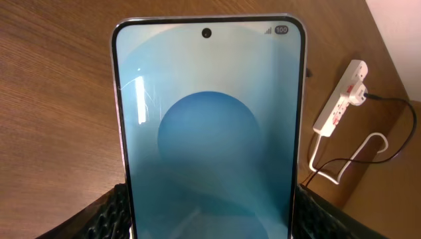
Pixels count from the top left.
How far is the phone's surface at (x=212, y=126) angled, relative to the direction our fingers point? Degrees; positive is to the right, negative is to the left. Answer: 0
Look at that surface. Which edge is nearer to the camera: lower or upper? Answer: Upper.
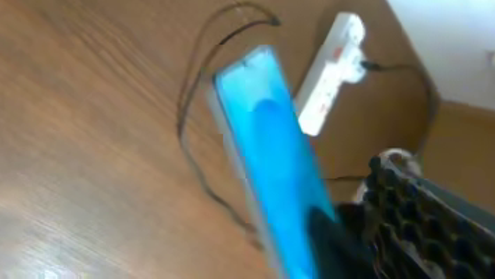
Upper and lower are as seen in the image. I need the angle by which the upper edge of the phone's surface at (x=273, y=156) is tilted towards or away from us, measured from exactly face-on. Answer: 5° away.
